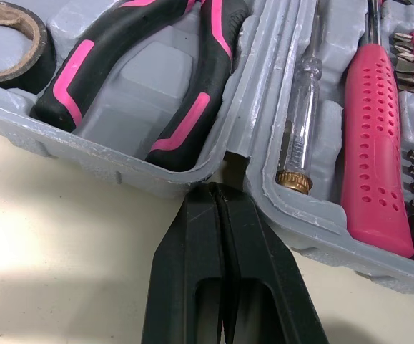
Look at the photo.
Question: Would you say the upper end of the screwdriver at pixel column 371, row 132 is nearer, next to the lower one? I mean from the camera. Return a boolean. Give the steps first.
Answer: Ends: upper column 369, row 0; lower column 372, row 253
Axis, lower to upper (right, down, forward): x=0.28, y=-0.81, z=0.51
Result: False

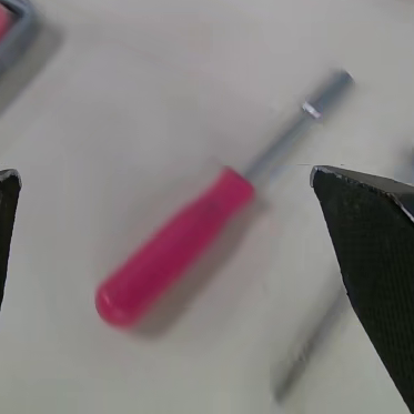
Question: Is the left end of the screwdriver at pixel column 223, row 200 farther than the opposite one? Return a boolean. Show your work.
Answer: Ends: left column 102, row 318; right column 350, row 75
Axis, right to left (right, down, forward): x=-0.64, y=0.62, z=-0.46
Result: False

